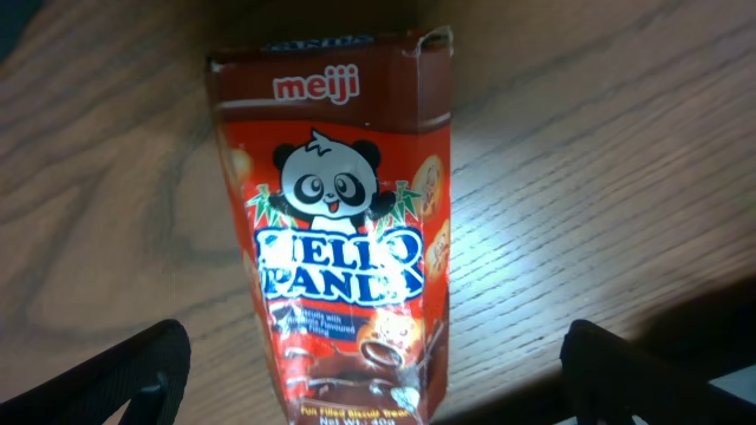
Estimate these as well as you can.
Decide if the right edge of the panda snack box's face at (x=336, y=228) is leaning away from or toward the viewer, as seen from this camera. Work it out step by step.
Normal (right, down, forward): [-0.10, 0.37, -0.92]
Result: toward the viewer
